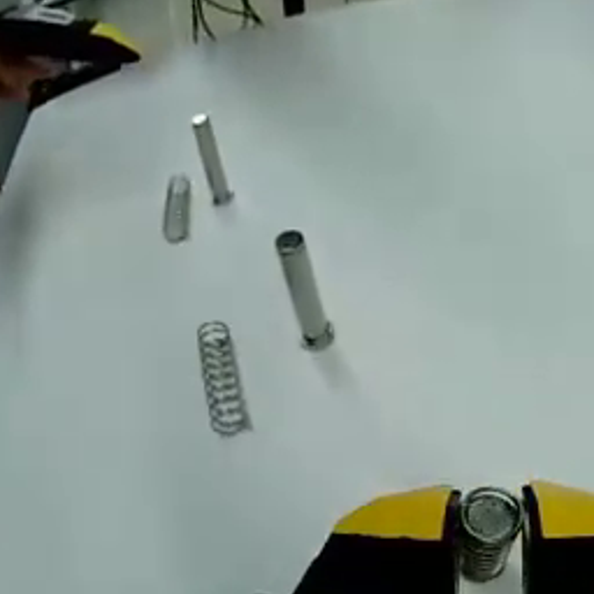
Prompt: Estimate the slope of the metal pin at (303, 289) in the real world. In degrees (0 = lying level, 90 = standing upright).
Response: 89°

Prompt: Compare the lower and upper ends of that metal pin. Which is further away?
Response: Lower

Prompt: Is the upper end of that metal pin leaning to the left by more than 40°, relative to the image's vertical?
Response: No

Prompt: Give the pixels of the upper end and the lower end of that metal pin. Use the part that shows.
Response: (286, 230) and (321, 348)

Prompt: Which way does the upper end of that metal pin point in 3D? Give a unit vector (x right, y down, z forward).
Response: (-0.22, -0.68, -0.70)

